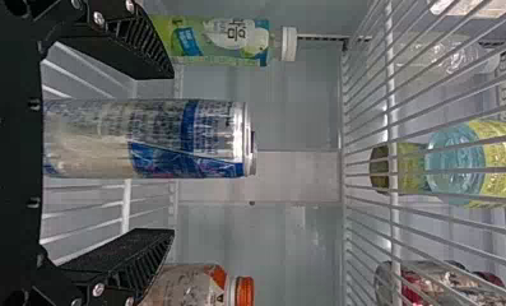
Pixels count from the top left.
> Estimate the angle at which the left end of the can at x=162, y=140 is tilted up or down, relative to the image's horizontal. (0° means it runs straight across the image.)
1 deg down
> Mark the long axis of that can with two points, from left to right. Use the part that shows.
x=42, y=143 and x=255, y=138
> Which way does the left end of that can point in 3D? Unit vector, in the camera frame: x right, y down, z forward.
[-1.00, 0.02, 0.05]
